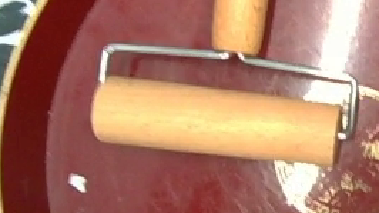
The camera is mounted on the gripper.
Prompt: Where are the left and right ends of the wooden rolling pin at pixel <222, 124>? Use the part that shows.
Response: <92, 105> and <338, 140>

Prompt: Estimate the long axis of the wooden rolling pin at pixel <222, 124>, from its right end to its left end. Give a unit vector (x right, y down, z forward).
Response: (-0.95, -0.15, 0.26)

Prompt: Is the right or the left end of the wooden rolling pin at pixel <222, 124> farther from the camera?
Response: left

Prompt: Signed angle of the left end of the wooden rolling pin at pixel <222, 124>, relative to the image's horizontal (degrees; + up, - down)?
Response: 8

